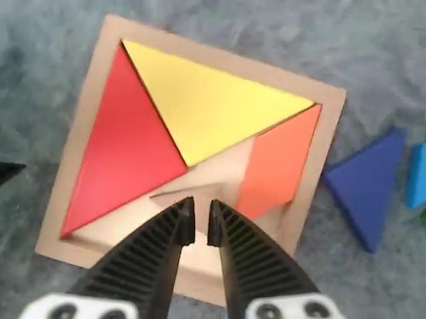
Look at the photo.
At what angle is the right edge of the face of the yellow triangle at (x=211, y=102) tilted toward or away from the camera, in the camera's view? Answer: 1° away
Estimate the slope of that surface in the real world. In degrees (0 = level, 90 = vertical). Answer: 0°
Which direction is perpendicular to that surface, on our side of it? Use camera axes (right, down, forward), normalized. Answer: [0.02, 0.05, -1.00]
